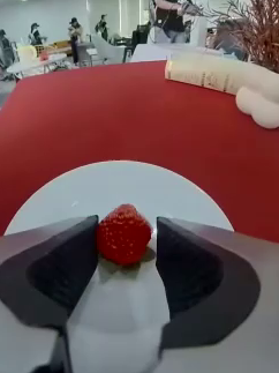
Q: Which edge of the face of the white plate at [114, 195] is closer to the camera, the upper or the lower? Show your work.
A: Normal (right, down, forward): (0.05, -0.61, -0.79)
Result: the lower edge
